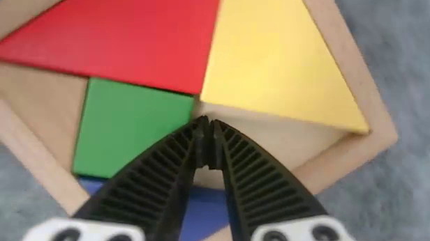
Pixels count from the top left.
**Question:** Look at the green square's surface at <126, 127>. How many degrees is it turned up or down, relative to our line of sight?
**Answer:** Down by 20 deg

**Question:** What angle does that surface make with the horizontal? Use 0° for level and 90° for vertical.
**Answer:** 1 deg

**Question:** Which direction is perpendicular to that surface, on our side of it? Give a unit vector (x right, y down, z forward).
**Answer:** (0.13, 0.33, -0.94)

